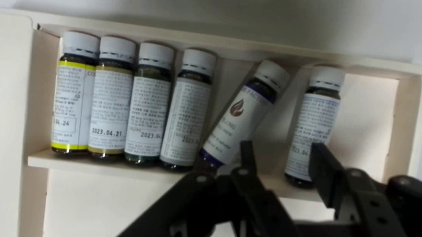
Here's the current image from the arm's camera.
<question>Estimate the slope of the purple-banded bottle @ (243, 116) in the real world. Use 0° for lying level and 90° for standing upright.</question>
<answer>0 deg</answer>
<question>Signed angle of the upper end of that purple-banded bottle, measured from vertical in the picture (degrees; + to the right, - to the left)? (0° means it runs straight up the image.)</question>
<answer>35</answer>
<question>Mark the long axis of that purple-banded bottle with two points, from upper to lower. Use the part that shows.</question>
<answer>(278, 65) and (209, 165)</answer>
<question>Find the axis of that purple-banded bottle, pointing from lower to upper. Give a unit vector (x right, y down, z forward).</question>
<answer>[0.57, -0.82, -0.04]</answer>
